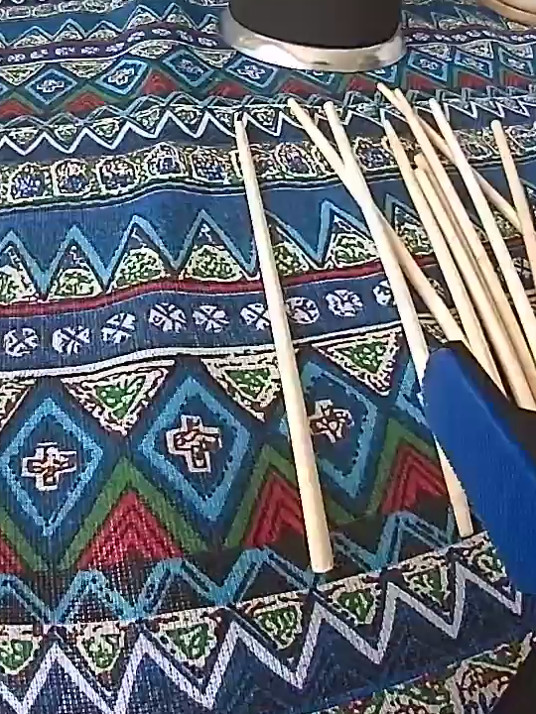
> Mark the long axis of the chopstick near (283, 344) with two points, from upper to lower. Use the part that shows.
(235, 113) and (323, 573)
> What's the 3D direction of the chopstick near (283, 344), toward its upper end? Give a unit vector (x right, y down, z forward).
[-0.14, -0.80, 0.58]
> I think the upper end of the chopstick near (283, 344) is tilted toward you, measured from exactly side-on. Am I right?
no
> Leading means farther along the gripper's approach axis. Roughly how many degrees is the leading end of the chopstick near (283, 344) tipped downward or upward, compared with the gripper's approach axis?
21° upward
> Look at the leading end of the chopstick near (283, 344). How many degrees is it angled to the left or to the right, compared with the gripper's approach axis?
1° to the left
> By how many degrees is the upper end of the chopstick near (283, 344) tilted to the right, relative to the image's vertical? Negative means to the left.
-11
